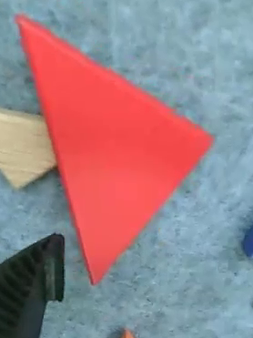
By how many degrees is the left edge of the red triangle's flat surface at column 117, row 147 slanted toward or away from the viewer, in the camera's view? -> 11° toward
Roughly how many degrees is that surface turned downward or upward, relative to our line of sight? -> 23° down
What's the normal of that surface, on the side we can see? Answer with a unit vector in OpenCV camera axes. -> [0.19, 0.43, -0.88]
